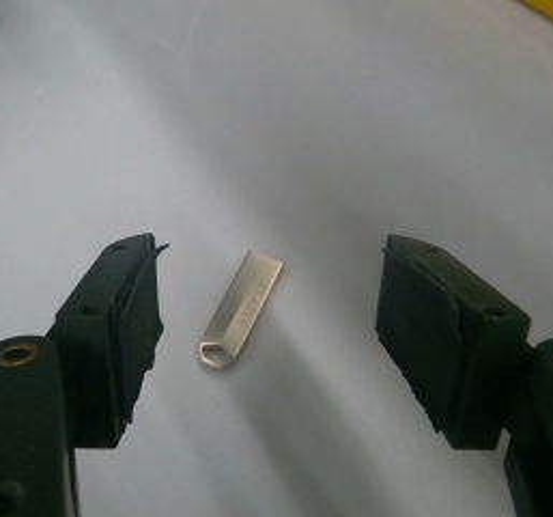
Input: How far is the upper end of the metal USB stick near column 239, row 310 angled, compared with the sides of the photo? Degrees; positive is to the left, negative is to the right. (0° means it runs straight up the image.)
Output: -27
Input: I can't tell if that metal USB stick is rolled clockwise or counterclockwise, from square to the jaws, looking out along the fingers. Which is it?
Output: clockwise
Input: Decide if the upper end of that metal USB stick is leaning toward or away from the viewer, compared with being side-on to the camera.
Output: away from the viewer
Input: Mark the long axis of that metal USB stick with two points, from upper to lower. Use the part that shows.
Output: column 267, row 254 and column 210, row 367
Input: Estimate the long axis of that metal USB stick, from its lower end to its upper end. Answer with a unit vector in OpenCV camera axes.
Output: (0.41, -0.82, 0.39)
